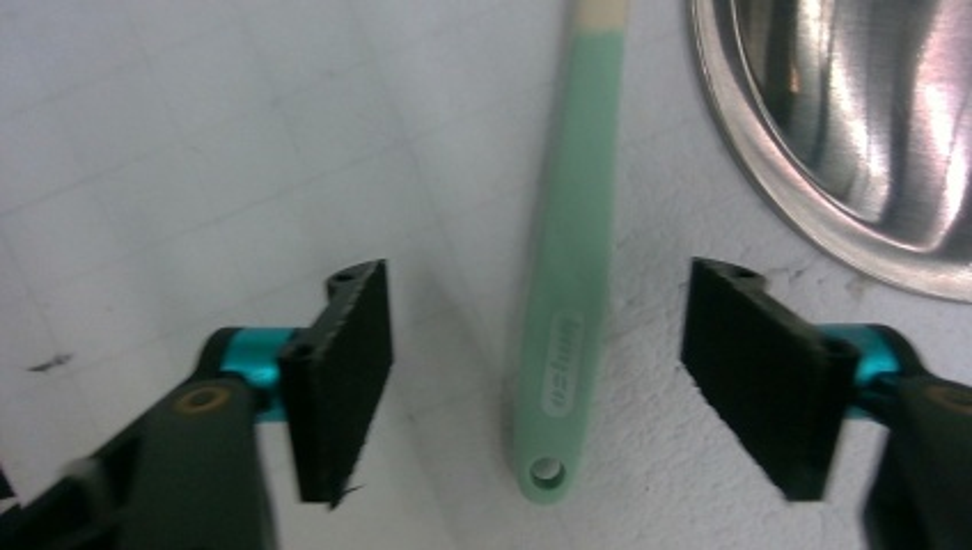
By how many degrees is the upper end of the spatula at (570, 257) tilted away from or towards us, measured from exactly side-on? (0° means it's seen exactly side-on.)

Towards by 1 deg

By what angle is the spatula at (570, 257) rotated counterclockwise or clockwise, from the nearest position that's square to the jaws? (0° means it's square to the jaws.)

CW by 6 deg

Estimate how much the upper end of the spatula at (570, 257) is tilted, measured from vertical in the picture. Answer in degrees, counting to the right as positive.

7

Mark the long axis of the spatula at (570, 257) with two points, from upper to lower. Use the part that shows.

(602, 0) and (539, 502)

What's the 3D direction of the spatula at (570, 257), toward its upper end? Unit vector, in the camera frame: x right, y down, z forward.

(0.11, -0.99, -0.07)

